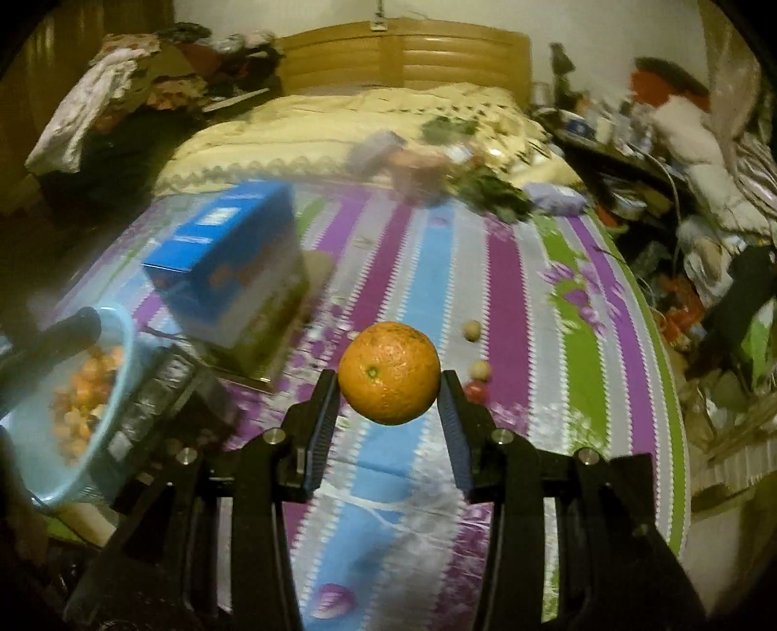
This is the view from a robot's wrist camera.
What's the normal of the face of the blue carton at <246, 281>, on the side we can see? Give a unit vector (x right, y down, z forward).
(0.96, 0.20, -0.19)
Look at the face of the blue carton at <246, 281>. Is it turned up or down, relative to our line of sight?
Down
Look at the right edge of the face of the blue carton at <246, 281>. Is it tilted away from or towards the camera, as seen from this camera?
Away
